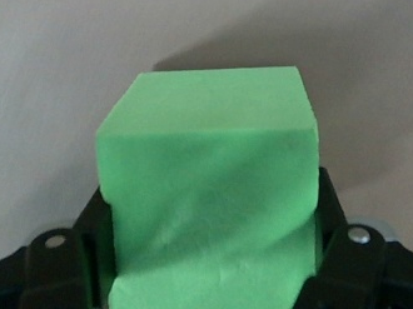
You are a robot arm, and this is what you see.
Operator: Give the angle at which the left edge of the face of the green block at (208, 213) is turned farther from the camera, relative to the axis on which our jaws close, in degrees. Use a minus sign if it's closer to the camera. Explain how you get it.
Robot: Normal (right, down, forward): x=-0.08, y=0.35, z=-0.93
Line between the fingertips: x=1.00, y=0.00, z=-0.08
Result: 0
